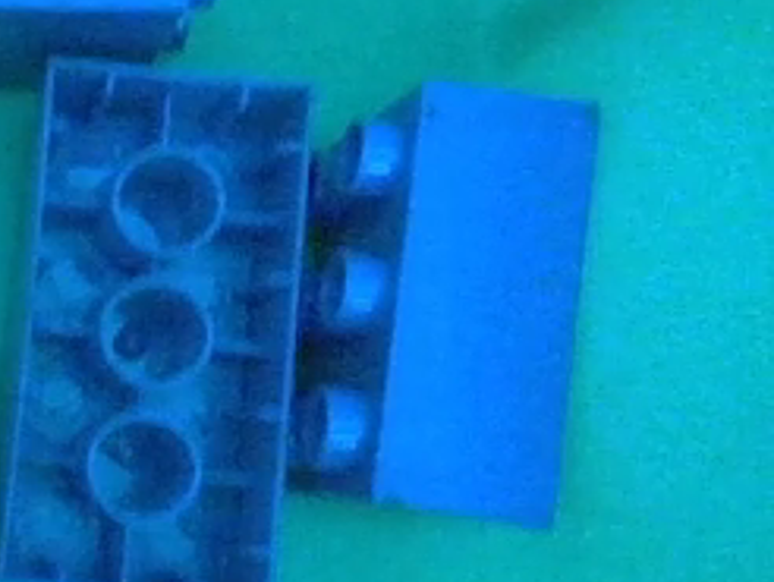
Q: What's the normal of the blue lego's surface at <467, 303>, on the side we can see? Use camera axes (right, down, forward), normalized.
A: (0.33, -0.12, -0.94)
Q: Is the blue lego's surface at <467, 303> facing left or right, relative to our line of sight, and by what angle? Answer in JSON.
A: {"direction": "right", "degrees": 22}
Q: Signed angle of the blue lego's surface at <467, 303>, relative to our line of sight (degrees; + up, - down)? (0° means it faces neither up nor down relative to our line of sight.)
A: 7
